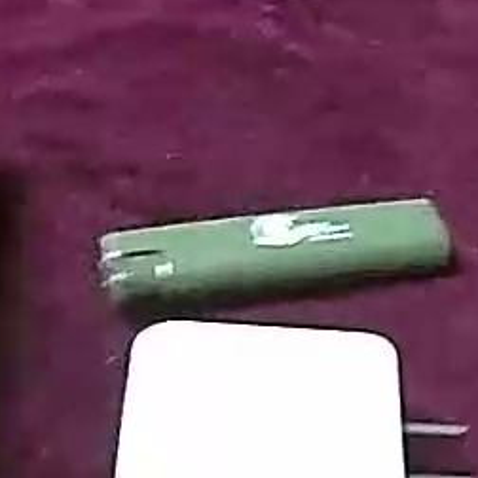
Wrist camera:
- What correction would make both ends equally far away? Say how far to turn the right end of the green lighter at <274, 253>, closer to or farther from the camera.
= Turn it closer to the camera by 15°
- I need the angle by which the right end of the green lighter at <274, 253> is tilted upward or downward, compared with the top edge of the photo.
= Up by 7°
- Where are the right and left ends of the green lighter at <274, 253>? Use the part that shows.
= <450, 232> and <100, 278>
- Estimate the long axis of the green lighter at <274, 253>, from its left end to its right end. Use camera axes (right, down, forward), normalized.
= x=0.97, y=-0.11, z=0.22
